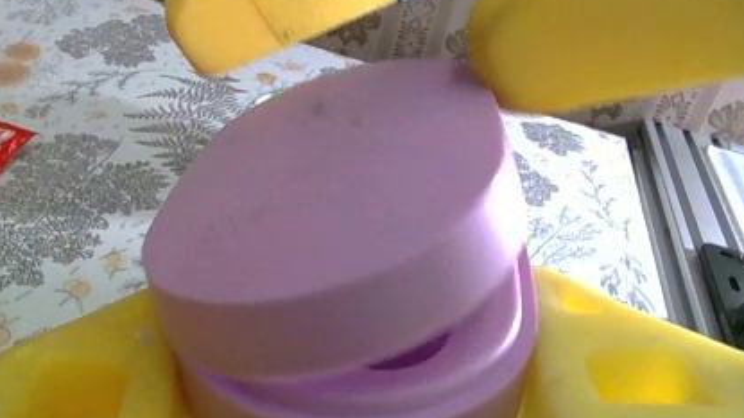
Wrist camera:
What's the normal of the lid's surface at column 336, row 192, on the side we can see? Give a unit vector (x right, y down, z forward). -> (-0.24, -0.81, -0.53)
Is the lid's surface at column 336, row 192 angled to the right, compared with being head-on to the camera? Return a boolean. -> False
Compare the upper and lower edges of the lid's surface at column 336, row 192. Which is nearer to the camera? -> Lower
